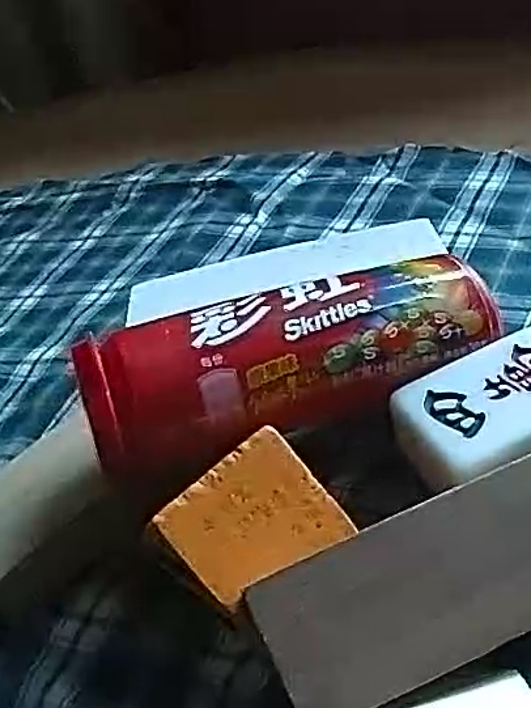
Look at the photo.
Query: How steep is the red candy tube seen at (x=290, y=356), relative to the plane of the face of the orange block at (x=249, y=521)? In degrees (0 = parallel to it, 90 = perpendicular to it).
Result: 8°
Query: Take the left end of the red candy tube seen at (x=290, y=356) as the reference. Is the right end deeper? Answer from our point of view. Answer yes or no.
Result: yes
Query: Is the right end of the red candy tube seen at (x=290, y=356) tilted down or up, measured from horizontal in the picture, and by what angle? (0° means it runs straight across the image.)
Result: 19° up
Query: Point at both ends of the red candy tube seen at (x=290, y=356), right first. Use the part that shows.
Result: (x=495, y=293) and (x=90, y=430)
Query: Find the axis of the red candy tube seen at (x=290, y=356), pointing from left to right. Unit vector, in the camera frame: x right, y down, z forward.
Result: (0.92, -0.30, 0.24)
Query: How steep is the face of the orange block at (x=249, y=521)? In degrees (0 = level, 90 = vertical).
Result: 42°
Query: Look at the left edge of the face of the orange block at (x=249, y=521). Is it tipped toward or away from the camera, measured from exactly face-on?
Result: toward
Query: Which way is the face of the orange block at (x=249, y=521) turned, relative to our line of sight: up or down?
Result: up
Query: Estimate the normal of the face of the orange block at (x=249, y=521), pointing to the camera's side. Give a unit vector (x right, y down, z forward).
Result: (0.25, -0.39, -0.89)
